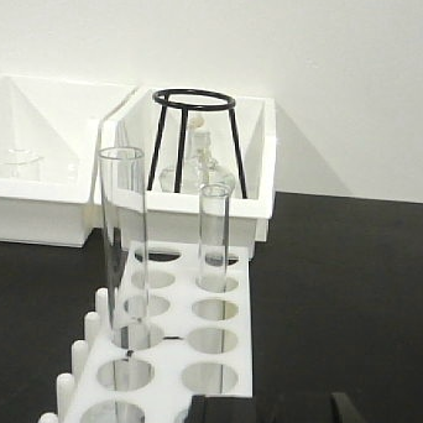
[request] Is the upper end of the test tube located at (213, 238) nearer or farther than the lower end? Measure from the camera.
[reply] nearer
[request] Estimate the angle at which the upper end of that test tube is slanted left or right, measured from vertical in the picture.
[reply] right by 1°
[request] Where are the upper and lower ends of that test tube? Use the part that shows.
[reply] (213, 183) and (212, 292)
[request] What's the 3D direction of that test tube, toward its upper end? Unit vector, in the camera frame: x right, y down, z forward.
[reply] x=0.01, y=-0.85, z=-0.53
